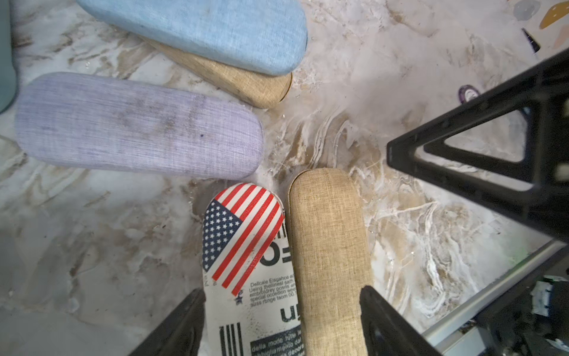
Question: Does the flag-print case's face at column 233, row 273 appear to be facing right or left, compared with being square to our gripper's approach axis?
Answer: right

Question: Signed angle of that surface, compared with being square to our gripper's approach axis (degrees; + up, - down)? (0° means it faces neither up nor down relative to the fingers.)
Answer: 41

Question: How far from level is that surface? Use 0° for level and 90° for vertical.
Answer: 2°

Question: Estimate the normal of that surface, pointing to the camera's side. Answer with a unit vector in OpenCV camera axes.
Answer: (0.26, -0.26, -0.93)

